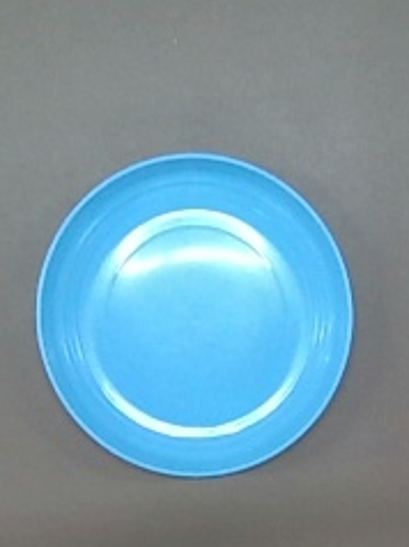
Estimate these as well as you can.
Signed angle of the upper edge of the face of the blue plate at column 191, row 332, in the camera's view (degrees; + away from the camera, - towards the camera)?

1

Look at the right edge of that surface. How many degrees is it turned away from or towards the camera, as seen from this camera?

0°.

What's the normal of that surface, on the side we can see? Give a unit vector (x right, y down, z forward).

[0.02, -0.08, -1.00]

